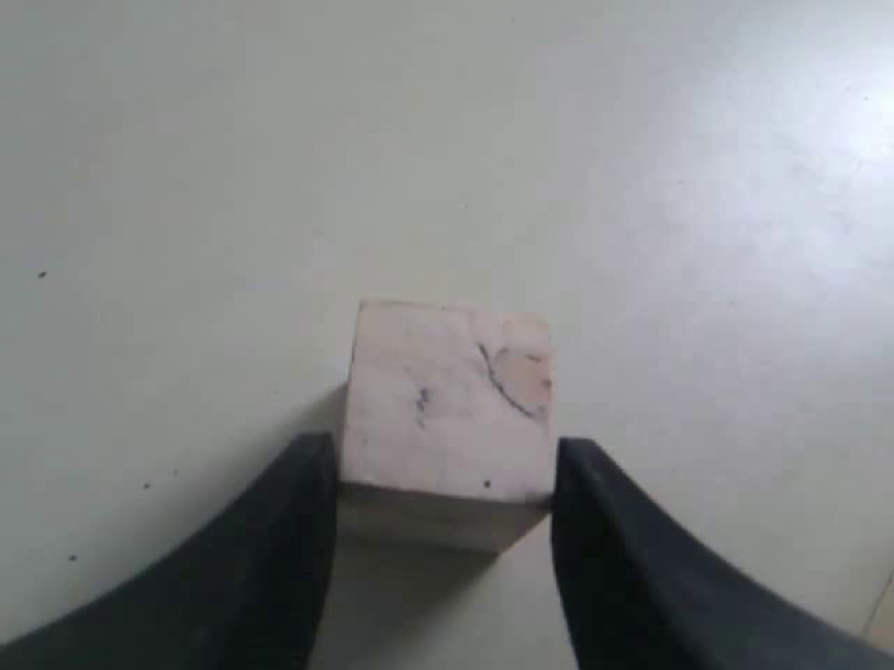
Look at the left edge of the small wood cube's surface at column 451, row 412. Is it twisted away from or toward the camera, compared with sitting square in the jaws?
toward
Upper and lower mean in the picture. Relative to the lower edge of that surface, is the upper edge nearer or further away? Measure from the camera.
further away
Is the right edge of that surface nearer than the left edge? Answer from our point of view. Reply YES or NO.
NO
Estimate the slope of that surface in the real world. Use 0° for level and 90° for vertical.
3°
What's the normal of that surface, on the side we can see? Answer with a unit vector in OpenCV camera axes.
[0.19, -0.45, -0.87]
